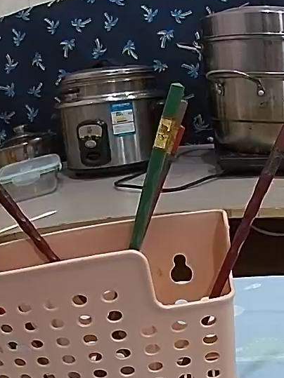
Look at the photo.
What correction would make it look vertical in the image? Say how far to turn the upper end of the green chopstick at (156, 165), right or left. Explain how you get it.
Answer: Ends: upper (180, 83); lower (134, 249)
Result: turn it left by 15°
